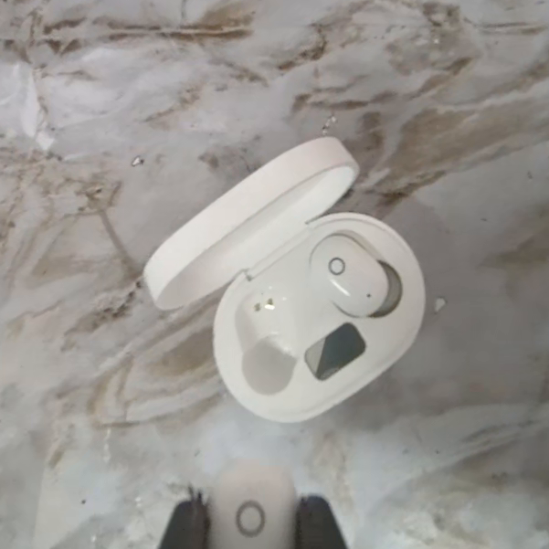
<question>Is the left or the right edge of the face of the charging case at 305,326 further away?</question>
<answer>the left edge</answer>
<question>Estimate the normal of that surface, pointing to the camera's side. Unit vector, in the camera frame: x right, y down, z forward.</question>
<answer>(-0.21, -0.14, -0.97)</answer>
